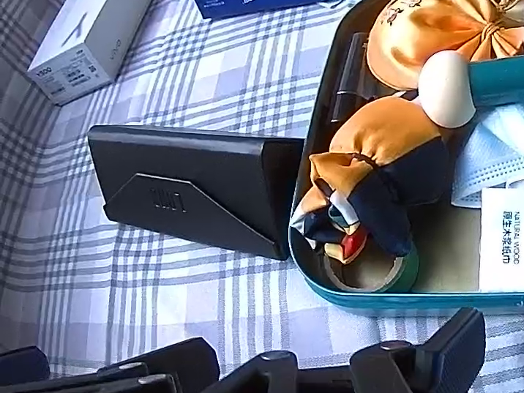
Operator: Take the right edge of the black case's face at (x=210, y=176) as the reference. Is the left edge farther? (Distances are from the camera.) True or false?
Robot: True
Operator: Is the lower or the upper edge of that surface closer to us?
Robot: Upper
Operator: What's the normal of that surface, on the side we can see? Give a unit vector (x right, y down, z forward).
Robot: (-0.59, 0.40, -0.70)
